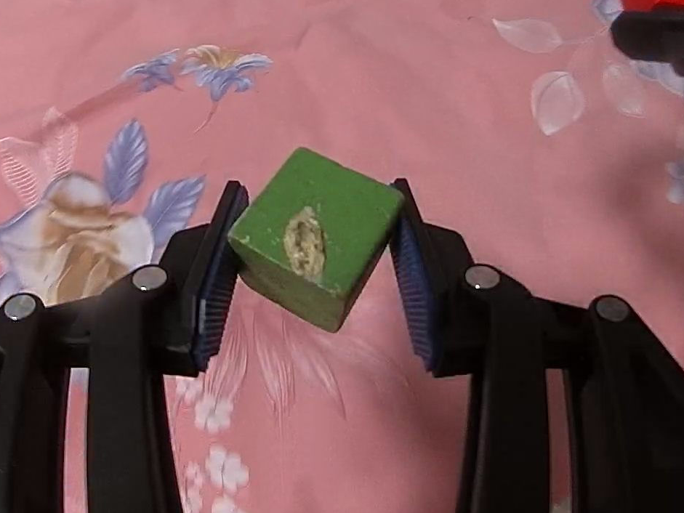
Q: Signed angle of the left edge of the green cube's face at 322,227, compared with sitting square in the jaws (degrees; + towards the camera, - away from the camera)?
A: 2
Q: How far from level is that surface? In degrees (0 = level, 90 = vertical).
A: 15 deg
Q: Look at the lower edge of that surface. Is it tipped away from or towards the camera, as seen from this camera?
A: towards
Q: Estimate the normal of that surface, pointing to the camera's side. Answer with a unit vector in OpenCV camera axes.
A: (0.09, -0.42, -0.90)
